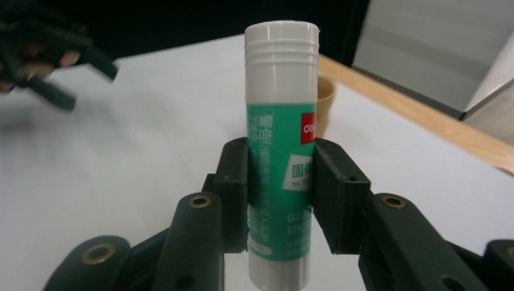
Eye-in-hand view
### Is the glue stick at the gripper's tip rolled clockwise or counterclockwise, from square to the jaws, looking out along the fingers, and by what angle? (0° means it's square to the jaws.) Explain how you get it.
Ends: upper (283,21); lower (273,290)
Axis, lower to upper (right, down, forward): (0.02, -0.99, -0.16)
Fingers: (-0.01, -0.31, 0.95)
Result: 1° clockwise.

